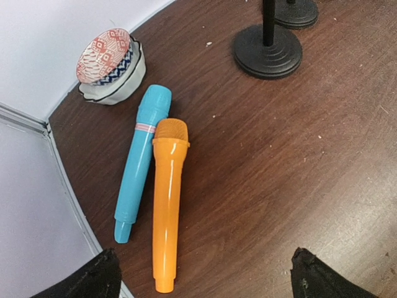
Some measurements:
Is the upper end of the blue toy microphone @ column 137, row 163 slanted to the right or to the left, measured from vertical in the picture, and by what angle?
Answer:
Right by 14 degrees
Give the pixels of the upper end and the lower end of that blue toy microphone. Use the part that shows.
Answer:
column 159, row 85 and column 121, row 243
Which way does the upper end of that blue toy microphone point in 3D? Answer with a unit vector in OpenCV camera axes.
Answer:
[0.24, -0.97, 0.08]
